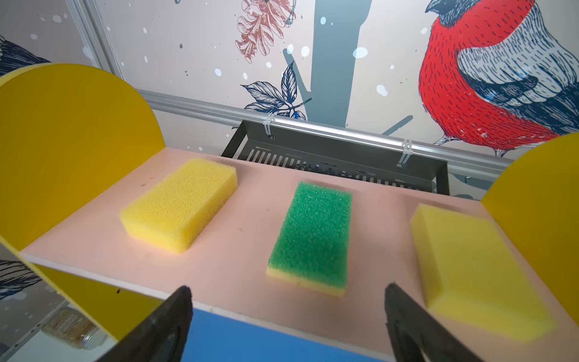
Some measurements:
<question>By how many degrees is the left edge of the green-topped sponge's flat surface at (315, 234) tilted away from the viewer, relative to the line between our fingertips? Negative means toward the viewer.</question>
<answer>-2</answer>
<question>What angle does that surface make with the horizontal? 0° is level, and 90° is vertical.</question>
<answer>1 degree</answer>
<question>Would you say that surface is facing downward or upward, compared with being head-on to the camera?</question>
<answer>Up</answer>
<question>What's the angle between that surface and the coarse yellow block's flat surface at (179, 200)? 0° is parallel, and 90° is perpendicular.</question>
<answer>1 degree</answer>
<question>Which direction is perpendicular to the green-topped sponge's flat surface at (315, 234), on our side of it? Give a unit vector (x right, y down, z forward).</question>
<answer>x=0.04, y=-0.79, z=-0.61</answer>
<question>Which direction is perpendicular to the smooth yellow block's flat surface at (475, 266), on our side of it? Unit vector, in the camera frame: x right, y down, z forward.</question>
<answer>x=0.05, y=-0.79, z=-0.61</answer>
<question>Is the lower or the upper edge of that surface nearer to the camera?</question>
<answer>Lower</answer>
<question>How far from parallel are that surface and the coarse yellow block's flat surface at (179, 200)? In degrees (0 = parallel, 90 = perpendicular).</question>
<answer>1 degree</answer>
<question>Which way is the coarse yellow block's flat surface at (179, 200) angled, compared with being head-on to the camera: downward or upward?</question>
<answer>Up</answer>
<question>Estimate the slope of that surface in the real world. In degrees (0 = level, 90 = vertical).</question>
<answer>0 degrees</answer>
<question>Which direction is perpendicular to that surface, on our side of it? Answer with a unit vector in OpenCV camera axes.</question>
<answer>x=0.06, y=-0.79, z=-0.61</answer>
